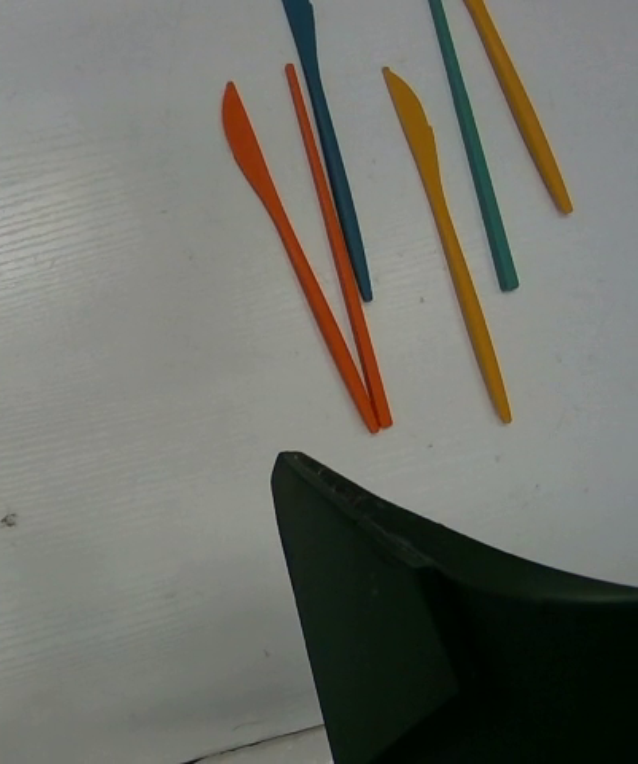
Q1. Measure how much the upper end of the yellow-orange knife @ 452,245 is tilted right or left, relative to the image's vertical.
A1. 17° left

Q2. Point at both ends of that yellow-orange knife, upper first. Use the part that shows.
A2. 395,63 and 505,423

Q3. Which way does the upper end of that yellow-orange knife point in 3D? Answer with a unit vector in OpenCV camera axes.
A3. (-0.28, -0.96, -0.06)

